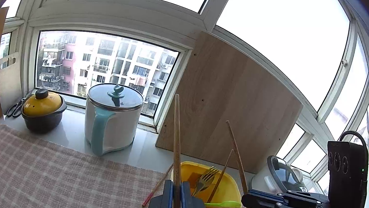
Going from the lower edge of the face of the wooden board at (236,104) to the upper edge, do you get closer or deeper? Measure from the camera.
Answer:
closer
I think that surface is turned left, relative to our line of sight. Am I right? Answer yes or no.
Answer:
no
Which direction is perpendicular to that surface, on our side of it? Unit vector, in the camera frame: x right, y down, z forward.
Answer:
[0.15, 0.25, -0.96]
